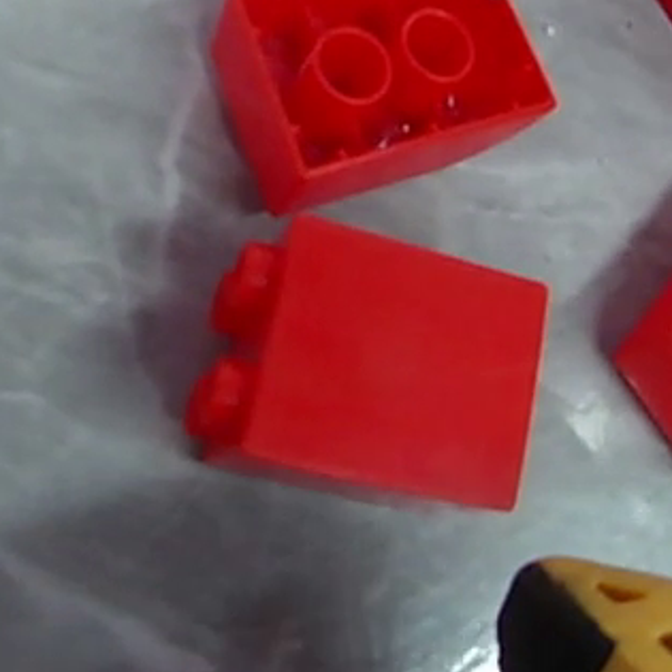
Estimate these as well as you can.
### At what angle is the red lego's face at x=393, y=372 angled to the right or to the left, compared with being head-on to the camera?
21 deg to the right

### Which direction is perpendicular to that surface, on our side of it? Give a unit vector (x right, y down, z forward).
(0.29, -0.16, -0.94)

